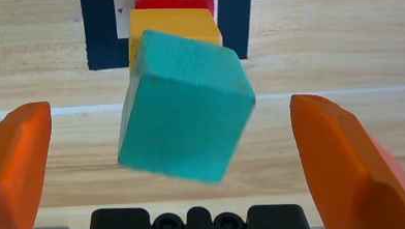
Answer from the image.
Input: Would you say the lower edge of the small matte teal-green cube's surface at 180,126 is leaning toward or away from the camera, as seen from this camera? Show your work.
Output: Normal (right, down, forward): [0.07, 0.54, -0.84]
Result: Away from the camera
